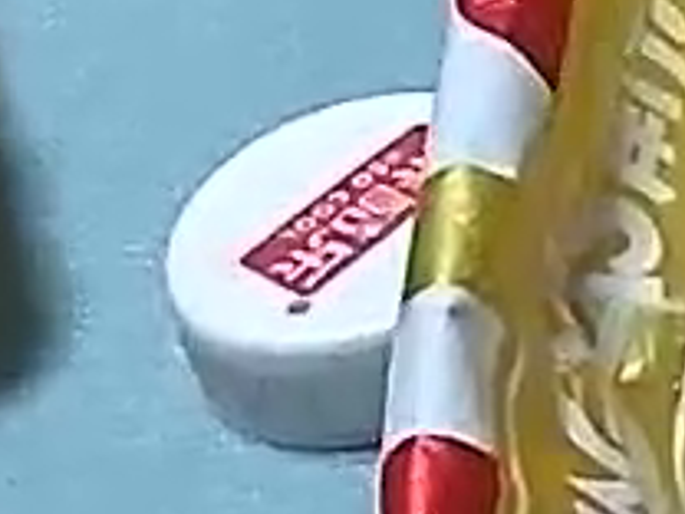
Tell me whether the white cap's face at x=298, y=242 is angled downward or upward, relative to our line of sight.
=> Upward.
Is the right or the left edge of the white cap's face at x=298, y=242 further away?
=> The left edge.
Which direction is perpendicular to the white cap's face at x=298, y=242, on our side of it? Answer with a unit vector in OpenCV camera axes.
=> [-0.29, -0.75, -0.60]
